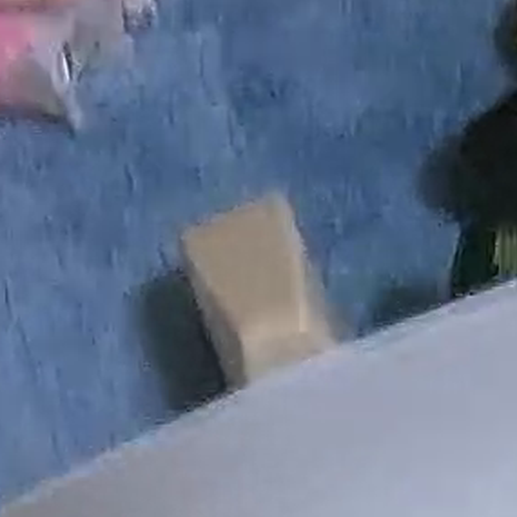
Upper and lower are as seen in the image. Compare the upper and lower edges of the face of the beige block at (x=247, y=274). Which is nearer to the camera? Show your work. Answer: Normal (right, down, forward): x=-0.29, y=-0.78, z=-0.56
Result: The lower edge
